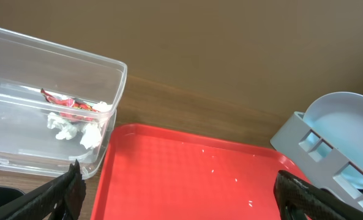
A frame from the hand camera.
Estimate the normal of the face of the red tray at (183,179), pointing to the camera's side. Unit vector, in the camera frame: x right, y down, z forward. (0.33, -0.82, -0.48)
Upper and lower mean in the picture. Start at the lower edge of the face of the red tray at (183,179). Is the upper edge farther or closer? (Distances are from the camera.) Farther
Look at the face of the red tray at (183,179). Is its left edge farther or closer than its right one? Closer
